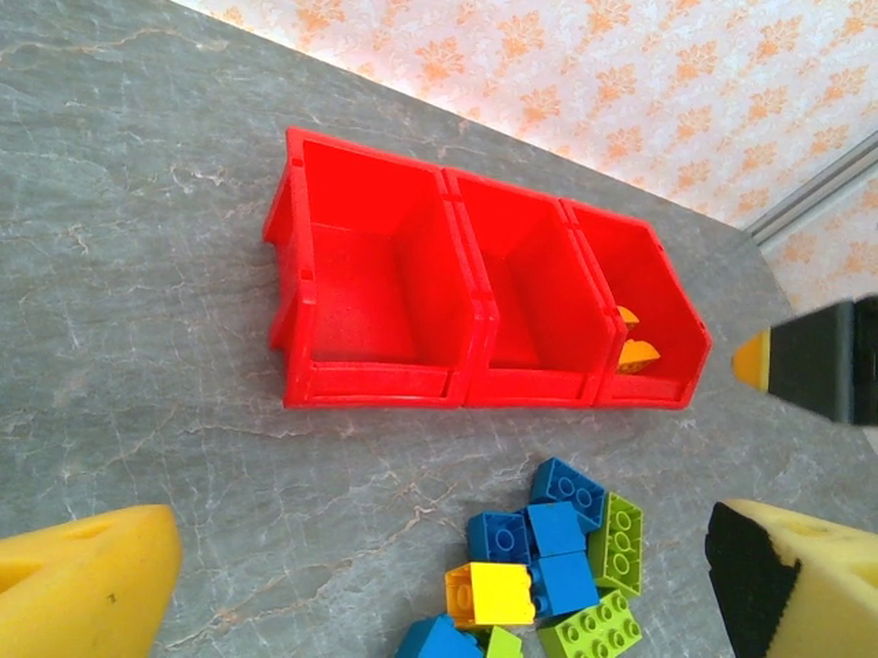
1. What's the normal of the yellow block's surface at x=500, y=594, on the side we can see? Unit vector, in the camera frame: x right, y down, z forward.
[0.46, -0.55, -0.70]
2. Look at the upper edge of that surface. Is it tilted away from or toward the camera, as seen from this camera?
away
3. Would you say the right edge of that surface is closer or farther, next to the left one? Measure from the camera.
farther
